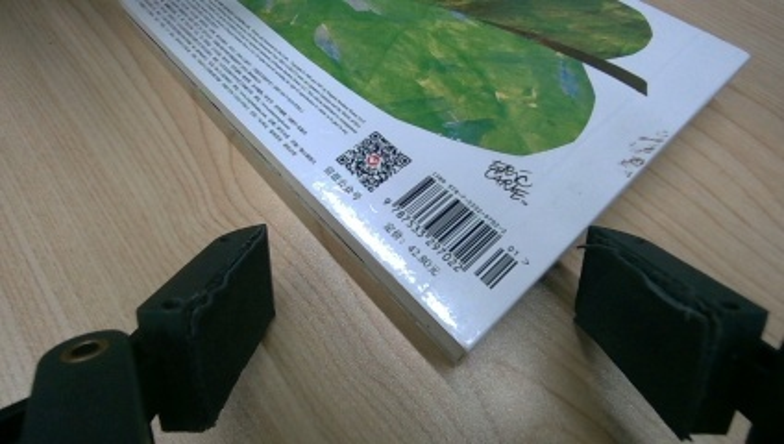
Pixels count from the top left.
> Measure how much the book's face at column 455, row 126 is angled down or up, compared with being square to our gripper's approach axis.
up by 45 degrees
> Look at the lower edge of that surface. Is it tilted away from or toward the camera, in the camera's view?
toward
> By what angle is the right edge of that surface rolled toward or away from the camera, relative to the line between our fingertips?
toward by 3 degrees
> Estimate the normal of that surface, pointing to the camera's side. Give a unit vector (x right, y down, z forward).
[-0.04, -0.46, -0.89]
